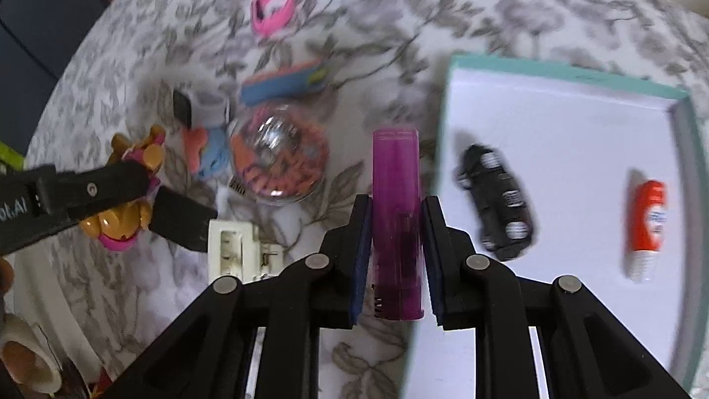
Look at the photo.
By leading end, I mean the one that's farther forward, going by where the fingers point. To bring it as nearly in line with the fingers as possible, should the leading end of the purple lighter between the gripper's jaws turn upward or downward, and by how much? Turn it 55 degrees down.
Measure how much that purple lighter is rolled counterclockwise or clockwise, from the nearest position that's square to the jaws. 1 degree CCW.
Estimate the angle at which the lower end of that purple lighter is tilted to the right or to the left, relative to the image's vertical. 1 degree right.
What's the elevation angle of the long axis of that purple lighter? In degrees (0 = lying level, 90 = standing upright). 7 degrees.
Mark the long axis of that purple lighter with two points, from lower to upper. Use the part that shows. (x=399, y=320) and (x=394, y=128)
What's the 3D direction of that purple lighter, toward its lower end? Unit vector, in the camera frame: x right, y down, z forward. x=-0.01, y=0.99, z=-0.11
